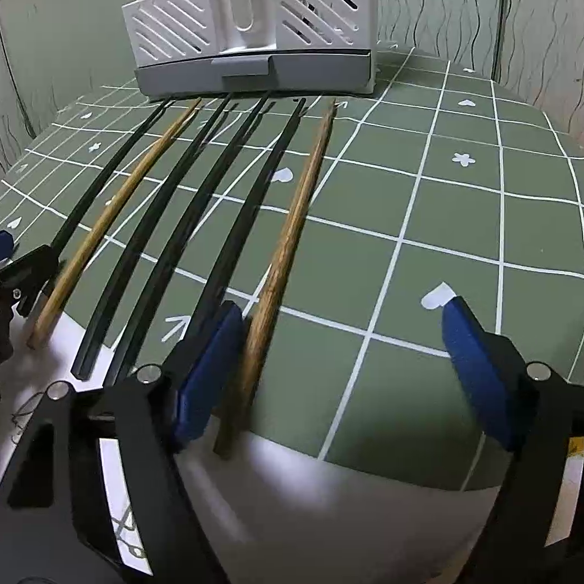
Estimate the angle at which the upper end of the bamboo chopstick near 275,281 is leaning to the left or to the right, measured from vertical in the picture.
17° right.
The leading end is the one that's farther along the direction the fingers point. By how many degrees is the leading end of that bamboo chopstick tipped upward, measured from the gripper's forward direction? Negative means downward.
31
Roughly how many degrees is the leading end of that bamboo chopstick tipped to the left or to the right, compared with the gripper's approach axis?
10° right.
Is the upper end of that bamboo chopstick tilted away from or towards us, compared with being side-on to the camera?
Away.
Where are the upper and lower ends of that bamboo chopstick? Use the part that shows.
335,104 and 224,458
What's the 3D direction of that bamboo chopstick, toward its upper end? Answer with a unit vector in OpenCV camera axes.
[0.23, -0.84, 0.50]
